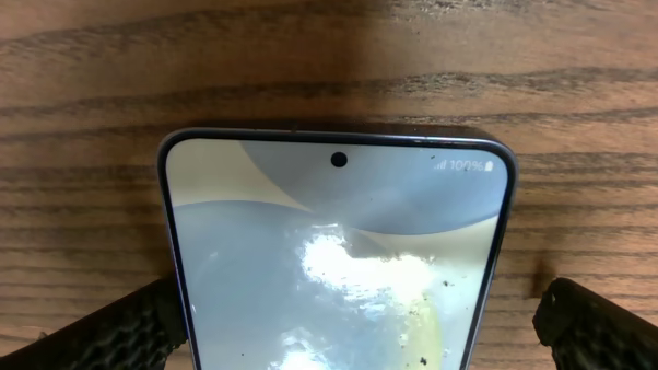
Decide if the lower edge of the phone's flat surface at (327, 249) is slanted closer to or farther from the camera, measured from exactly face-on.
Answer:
farther
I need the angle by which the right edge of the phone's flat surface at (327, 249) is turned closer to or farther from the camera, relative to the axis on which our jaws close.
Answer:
farther by 1°
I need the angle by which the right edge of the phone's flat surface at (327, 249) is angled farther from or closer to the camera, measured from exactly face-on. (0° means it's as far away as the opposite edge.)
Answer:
closer by 3°
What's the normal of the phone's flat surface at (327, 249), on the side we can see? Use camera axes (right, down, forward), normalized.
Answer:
[-0.04, 0.41, -0.91]
